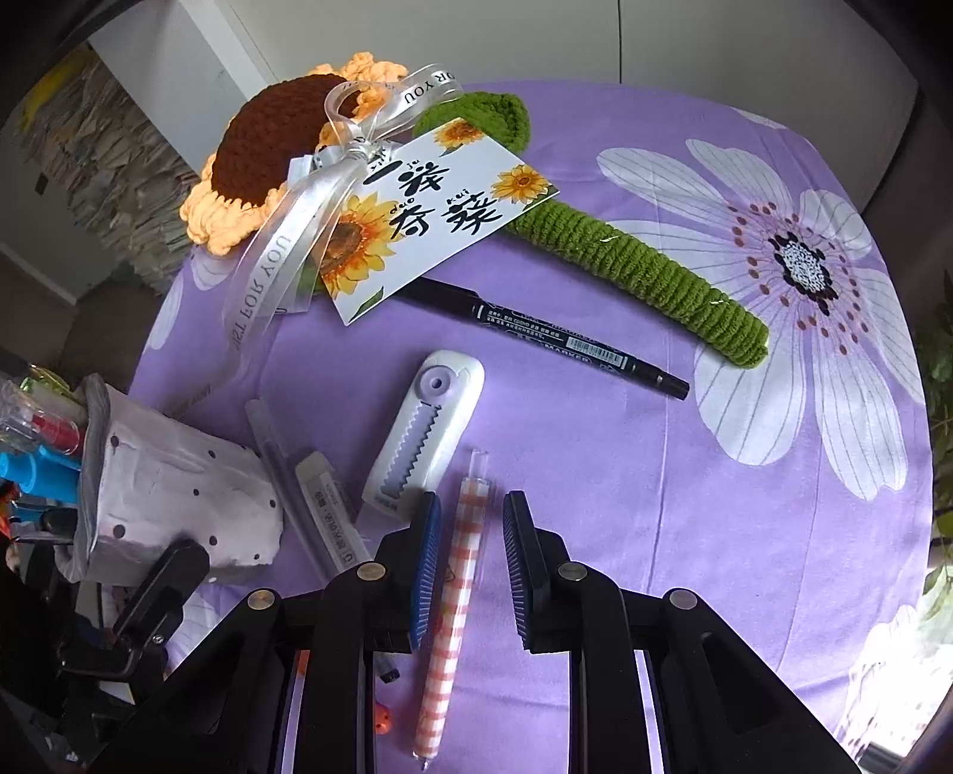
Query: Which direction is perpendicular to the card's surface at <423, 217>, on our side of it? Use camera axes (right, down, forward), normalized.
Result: x=-0.18, y=-0.24, z=-0.95
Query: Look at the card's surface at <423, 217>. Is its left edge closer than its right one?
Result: No
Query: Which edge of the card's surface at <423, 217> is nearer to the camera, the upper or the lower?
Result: Lower
